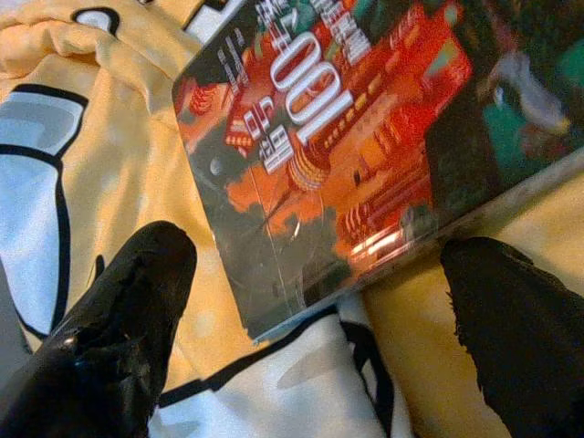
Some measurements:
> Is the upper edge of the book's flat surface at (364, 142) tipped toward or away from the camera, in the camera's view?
away
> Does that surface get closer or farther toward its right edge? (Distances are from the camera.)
closer
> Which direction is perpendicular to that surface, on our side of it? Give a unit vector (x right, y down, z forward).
(-0.61, -0.16, -0.77)
